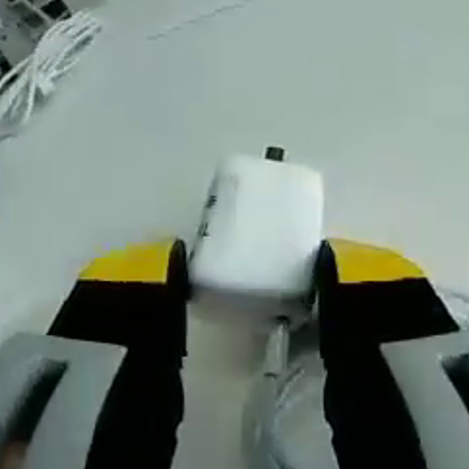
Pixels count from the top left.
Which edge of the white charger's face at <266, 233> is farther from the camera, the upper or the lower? the upper edge
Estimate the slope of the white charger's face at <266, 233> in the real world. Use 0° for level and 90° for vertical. 33°
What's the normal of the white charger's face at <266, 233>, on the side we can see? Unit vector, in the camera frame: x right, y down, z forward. (0.06, -0.48, -0.88)
